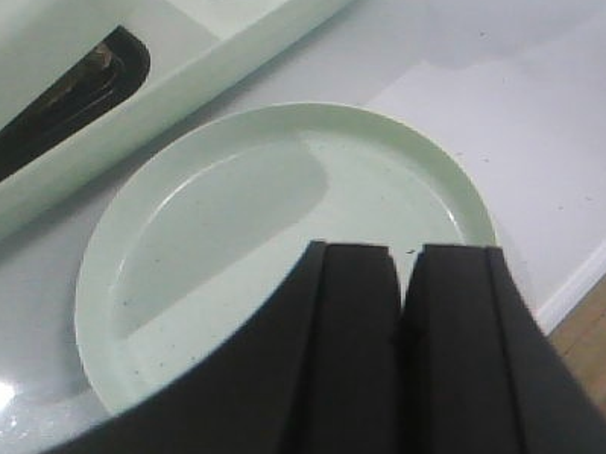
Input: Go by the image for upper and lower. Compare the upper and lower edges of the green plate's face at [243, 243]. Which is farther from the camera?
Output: upper
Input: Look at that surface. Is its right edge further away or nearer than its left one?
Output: nearer
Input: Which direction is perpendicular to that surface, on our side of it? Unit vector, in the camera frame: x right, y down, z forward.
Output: [-0.09, -0.51, -0.86]
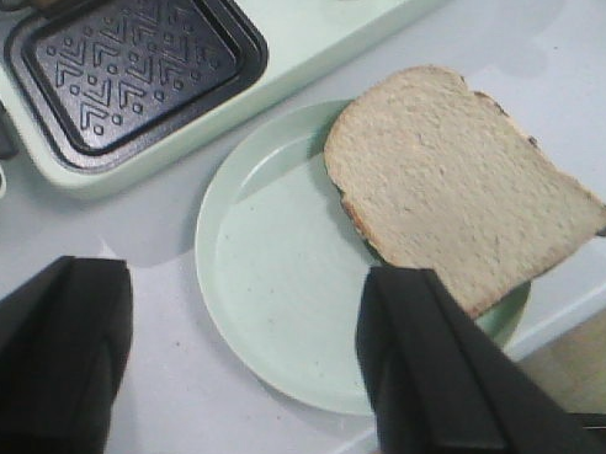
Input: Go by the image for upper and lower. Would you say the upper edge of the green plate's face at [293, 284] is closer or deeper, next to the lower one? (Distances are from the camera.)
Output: deeper
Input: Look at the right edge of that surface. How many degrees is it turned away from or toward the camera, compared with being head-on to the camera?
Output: 1° away
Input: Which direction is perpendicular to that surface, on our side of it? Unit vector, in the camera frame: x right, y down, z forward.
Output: [0.03, -0.34, -0.94]
